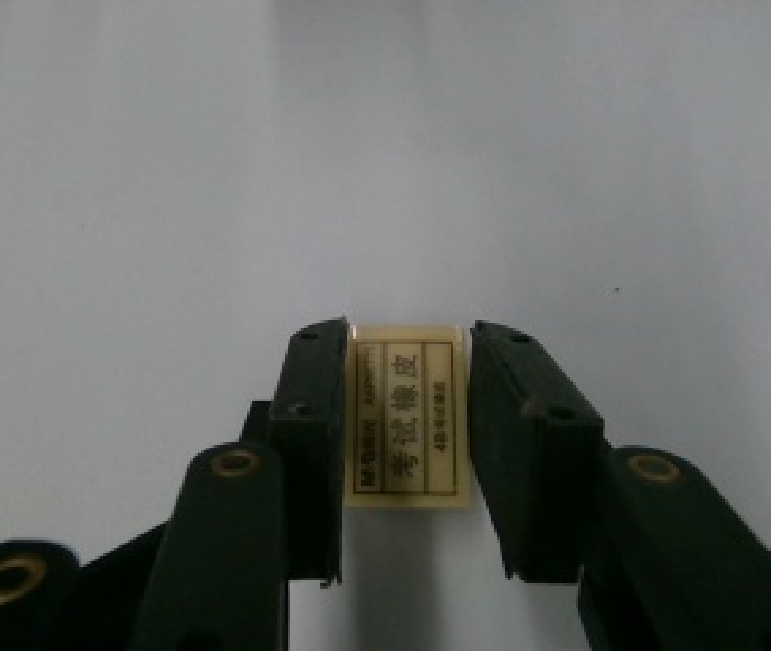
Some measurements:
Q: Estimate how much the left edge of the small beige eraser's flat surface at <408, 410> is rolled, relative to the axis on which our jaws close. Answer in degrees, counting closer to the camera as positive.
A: -7
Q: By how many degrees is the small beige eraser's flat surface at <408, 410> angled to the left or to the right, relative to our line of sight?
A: 1° left
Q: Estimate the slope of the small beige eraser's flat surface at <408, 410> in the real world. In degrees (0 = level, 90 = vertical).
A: 9°
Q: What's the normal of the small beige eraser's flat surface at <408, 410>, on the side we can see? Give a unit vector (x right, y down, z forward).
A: [-0.05, -0.14, -0.99]
